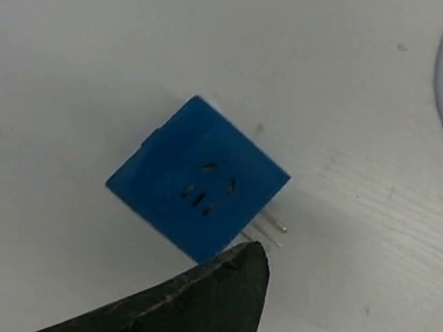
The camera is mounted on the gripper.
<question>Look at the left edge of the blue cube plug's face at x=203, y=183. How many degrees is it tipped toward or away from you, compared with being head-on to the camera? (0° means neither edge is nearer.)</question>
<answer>Away by 8°</answer>
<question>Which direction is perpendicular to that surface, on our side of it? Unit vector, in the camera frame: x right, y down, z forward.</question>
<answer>(-0.11, -0.07, -0.99)</answer>
